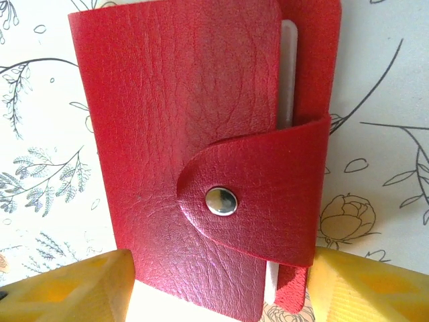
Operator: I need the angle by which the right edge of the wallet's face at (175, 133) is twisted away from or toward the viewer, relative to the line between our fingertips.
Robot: 23 degrees toward the viewer
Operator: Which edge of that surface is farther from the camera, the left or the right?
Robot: the left edge
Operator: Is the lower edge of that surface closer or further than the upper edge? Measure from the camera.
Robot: further
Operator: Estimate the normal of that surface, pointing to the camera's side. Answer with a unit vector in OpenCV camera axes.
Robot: (-0.38, 0.37, -0.85)
